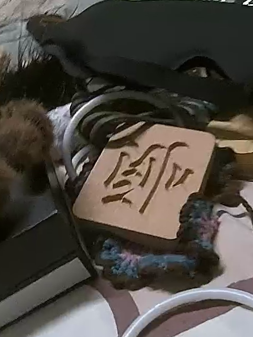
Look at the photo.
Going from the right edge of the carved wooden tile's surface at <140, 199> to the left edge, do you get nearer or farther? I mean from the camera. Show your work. Normal (right, down, forward): [-0.19, -0.63, -0.75]
Result: Farther.
